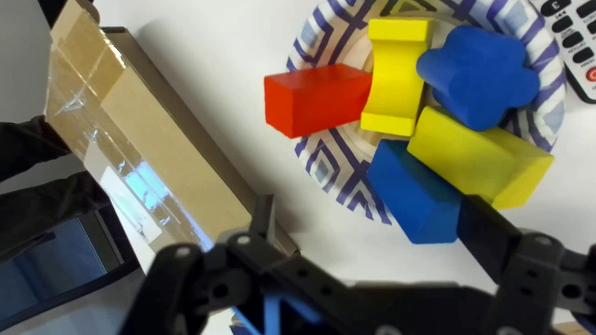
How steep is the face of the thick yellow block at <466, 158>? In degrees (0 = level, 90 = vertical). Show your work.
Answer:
Normal (right, down, forward): (-0.87, 0.16, -0.46)
Up: (-0.45, 0.39, -0.81)
Result: 35°
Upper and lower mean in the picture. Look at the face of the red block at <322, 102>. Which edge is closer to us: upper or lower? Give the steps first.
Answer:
Normal (right, down, forward): (0.49, 0.50, -0.71)
Result: upper
